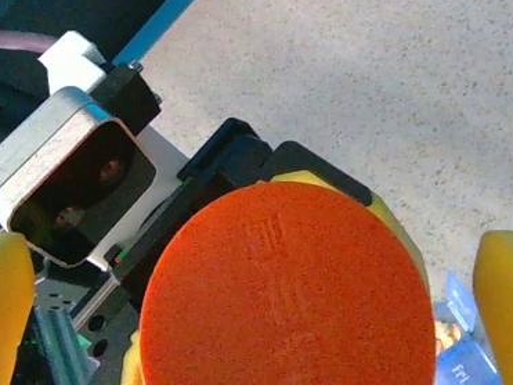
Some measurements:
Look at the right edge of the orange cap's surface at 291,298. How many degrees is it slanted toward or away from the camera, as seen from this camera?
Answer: 5 degrees toward the camera
